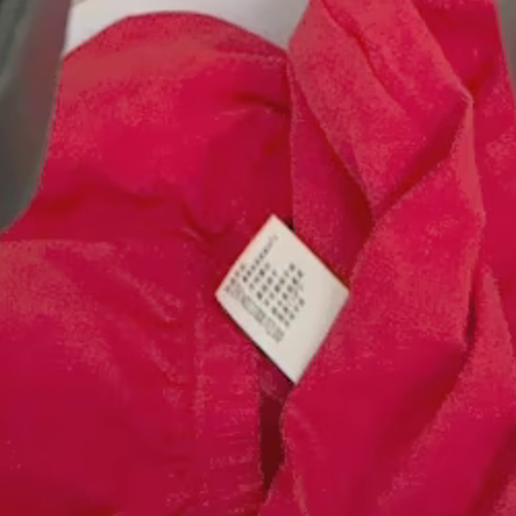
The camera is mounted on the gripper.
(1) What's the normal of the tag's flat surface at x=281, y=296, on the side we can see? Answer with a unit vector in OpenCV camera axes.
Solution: [-0.31, -0.09, -0.95]
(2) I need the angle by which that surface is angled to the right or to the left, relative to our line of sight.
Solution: left by 17 degrees
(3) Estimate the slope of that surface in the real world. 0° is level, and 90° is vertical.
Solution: 25 degrees
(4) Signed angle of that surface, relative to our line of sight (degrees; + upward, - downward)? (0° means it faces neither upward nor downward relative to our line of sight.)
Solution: 3
